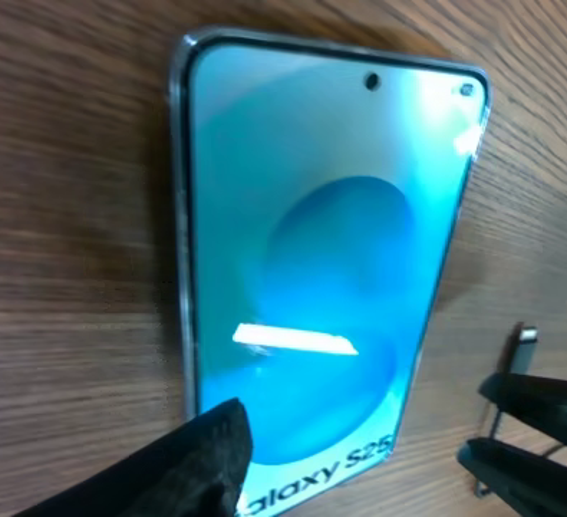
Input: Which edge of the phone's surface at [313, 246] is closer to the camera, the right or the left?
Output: Left
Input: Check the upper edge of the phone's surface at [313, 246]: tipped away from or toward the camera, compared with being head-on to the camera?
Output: Toward
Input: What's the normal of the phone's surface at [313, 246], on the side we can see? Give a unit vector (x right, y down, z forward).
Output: x=0.38, y=0.48, z=-0.79
